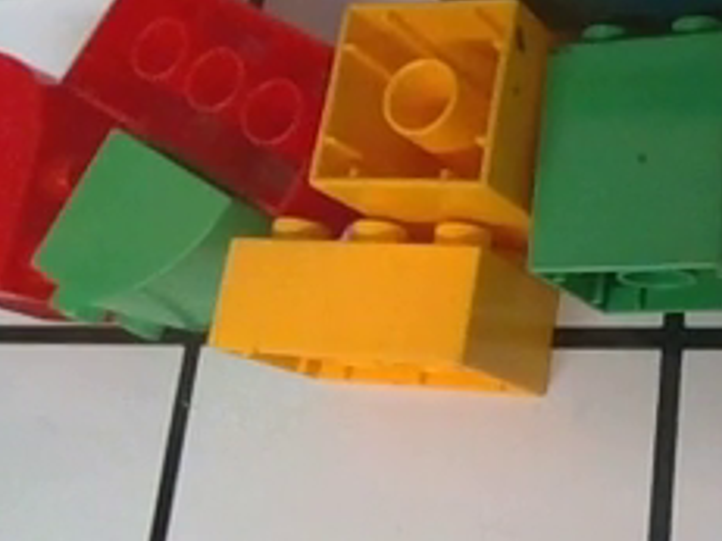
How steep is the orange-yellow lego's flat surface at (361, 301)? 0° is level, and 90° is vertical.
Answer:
2 degrees.
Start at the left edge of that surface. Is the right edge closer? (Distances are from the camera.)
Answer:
Yep.
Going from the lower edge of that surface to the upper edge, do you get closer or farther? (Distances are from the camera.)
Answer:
Farther.
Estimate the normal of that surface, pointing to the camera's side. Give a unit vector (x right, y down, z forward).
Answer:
[-0.53, -0.21, -0.82]
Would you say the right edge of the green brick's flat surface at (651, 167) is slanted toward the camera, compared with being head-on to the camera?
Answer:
Yep.
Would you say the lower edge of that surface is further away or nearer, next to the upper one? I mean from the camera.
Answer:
Nearer.
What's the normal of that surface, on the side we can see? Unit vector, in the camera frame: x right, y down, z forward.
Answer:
[-0.51, -0.24, -0.82]
